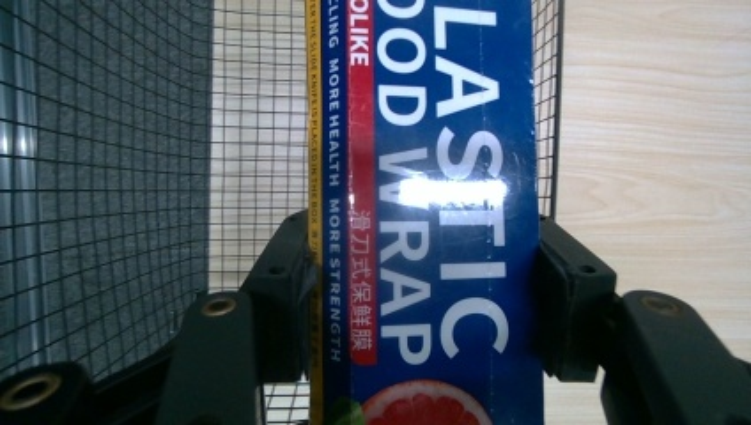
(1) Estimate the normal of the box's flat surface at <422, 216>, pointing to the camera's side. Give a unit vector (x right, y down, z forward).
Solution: x=0.15, y=-0.06, z=-0.99
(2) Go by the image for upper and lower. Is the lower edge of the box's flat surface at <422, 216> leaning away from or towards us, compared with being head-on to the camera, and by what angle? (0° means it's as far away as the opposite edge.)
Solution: 3 degrees towards us
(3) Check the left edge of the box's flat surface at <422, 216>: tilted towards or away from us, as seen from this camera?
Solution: Towards us
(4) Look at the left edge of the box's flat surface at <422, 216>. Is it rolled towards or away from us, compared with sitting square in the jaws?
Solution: Towards us
